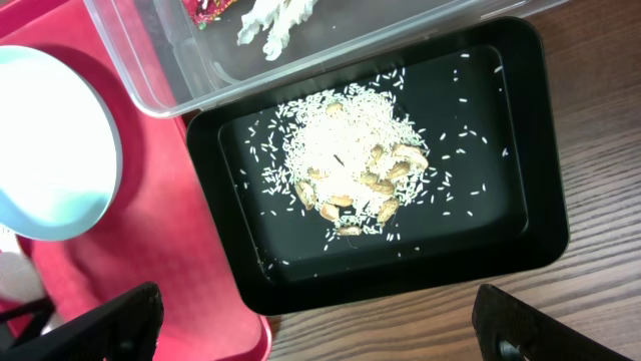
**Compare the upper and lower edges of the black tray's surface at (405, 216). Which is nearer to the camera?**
the upper edge

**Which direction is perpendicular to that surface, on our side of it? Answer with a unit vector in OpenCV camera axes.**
x=-0.13, y=0.22, z=-0.97

